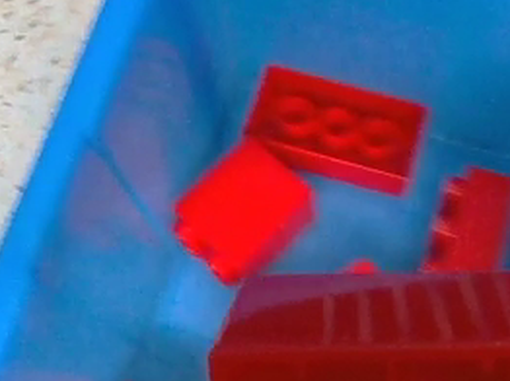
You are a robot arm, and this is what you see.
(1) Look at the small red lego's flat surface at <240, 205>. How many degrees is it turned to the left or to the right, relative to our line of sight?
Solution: left by 5 degrees
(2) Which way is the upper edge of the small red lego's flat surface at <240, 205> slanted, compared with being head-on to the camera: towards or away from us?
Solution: away
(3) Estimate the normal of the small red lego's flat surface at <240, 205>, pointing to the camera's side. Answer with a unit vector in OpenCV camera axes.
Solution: x=-0.06, y=-0.31, z=-0.95
